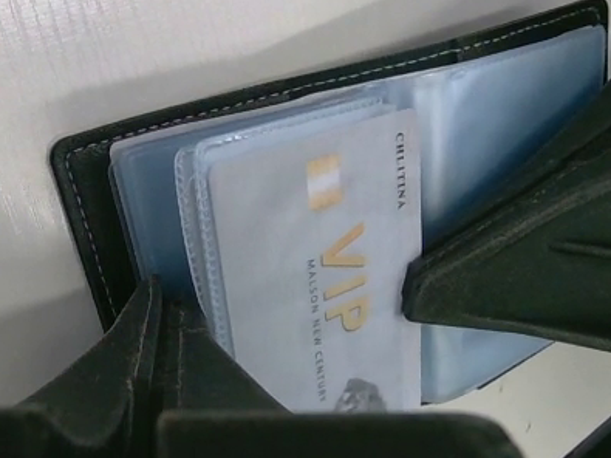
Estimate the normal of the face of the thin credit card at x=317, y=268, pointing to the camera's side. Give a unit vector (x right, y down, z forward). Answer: [0.52, 0.28, -0.81]
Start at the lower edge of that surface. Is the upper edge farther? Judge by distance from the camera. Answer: nope
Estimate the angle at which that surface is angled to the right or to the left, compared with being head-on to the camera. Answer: 35 deg right
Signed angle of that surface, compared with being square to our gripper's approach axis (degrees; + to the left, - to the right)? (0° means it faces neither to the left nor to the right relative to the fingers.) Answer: -26
